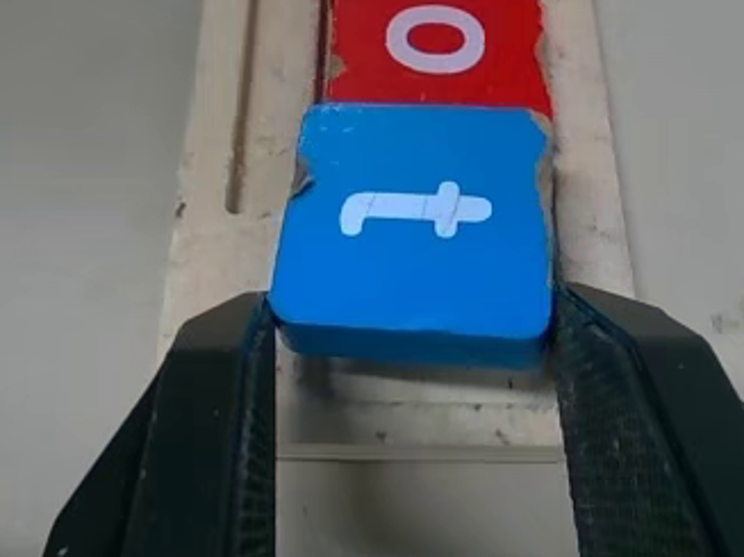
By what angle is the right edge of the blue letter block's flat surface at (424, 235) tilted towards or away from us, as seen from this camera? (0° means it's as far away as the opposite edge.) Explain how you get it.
Normal (right, down, forward): [-0.08, -0.48, -0.87]
Result: 2 deg towards us
